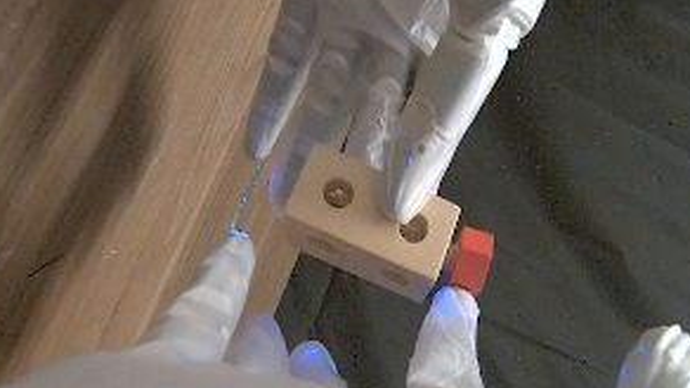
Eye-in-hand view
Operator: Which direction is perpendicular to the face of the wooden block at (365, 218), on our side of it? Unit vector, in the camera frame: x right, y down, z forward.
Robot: [-0.02, -0.46, -0.89]
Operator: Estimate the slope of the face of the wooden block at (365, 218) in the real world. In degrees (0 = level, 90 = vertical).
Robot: 90 degrees
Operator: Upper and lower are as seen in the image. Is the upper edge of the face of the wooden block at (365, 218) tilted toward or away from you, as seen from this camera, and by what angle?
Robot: 25 degrees away from me
